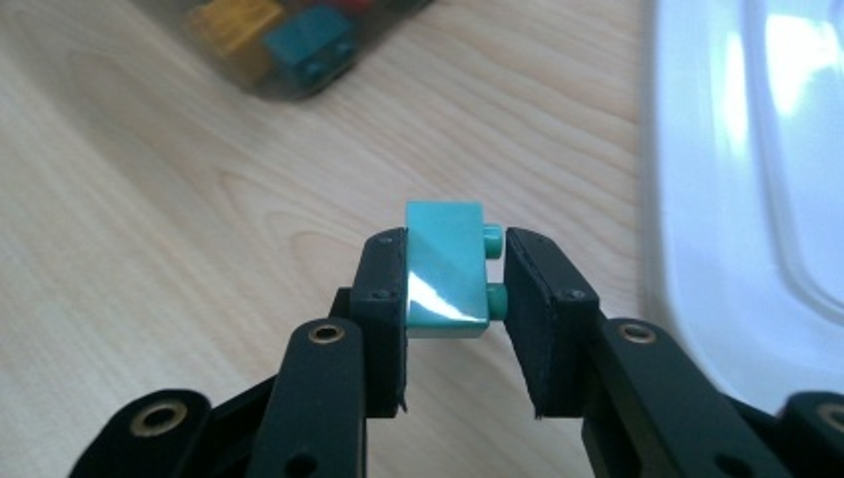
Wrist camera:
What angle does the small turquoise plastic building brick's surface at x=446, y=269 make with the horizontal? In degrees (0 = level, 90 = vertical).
7°

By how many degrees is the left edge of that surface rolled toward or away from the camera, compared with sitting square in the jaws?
away by 2°

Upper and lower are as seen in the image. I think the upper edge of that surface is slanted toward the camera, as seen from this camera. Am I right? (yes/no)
no

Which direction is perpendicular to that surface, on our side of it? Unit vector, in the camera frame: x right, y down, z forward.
(-0.03, -0.48, -0.88)

